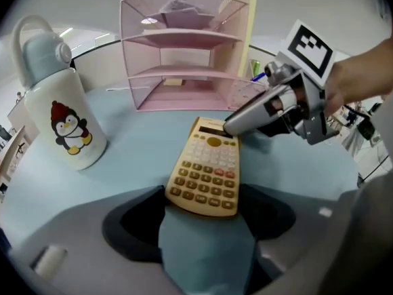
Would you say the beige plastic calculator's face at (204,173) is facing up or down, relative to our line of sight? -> Up.
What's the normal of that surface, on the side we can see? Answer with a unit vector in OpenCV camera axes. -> (0.02, -0.67, -0.74)
